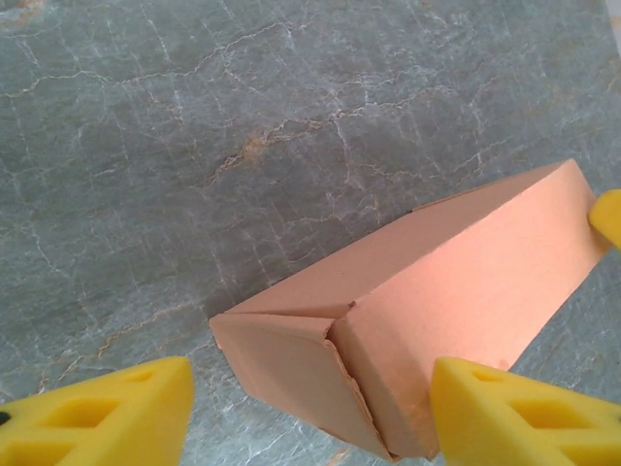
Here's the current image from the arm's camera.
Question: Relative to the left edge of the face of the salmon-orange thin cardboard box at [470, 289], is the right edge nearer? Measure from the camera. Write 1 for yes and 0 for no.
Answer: 0

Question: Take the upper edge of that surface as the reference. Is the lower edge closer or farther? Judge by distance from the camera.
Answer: closer

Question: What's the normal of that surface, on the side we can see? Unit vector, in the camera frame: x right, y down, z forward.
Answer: [0.46, -0.28, -0.84]

